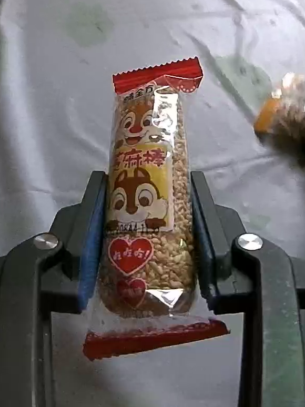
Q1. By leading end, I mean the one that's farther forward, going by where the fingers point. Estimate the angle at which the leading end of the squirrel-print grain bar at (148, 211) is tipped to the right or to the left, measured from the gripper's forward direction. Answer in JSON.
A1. {"direction": "none", "degrees": 0}

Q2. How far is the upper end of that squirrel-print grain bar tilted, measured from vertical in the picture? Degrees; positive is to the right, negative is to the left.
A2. 0

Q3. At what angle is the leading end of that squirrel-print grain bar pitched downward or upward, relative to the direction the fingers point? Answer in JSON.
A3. {"direction": "up", "degrees": 31}

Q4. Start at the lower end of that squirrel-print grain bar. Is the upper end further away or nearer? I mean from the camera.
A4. Further away

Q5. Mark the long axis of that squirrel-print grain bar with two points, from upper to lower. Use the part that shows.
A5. (148, 56) and (148, 362)

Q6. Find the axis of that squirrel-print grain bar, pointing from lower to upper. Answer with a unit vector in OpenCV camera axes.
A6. x=-0.01, y=-0.91, z=0.40

